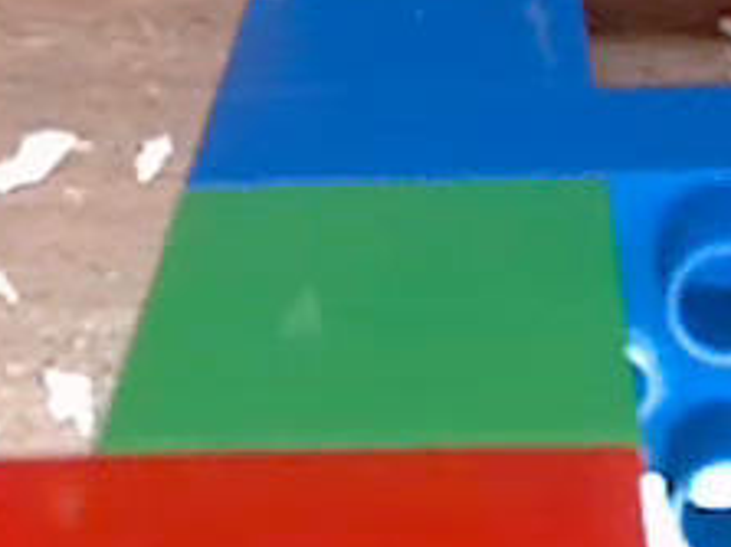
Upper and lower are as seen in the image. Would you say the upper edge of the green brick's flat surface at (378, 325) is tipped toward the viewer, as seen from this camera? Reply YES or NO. NO
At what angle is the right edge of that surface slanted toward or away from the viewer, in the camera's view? Toward by 6 deg.
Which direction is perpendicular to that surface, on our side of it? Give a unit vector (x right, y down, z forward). (-0.05, -0.93, -0.37)
